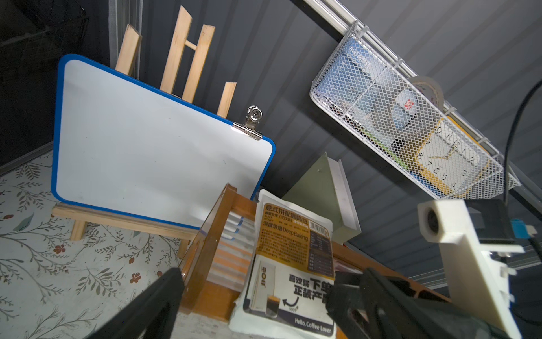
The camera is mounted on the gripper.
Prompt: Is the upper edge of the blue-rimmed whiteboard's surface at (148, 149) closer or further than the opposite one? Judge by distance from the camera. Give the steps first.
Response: Normal (right, down, forward): (0.20, 0.48, -0.86)
Result: Closer

